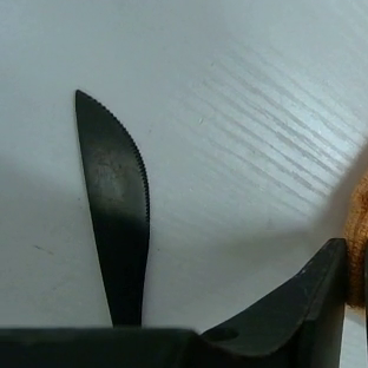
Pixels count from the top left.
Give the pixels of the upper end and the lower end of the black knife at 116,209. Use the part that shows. 99,90 and 134,326
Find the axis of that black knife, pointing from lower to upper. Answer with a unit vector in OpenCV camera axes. x=-0.10, y=-0.99, z=-0.11
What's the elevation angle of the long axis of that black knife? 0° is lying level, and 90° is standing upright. 0°
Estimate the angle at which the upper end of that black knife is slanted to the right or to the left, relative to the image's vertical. to the left by 8°
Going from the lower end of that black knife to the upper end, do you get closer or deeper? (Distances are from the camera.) closer
